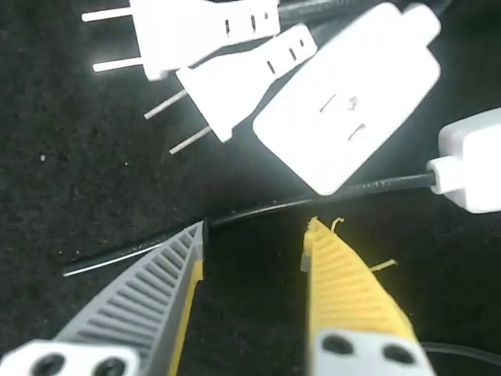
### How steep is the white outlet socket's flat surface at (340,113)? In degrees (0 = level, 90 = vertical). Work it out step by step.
Normal (right, down, forward): [0.05, 0.23, -0.97]
Up: [0.10, 0.30, -0.95]
Result: 5°.

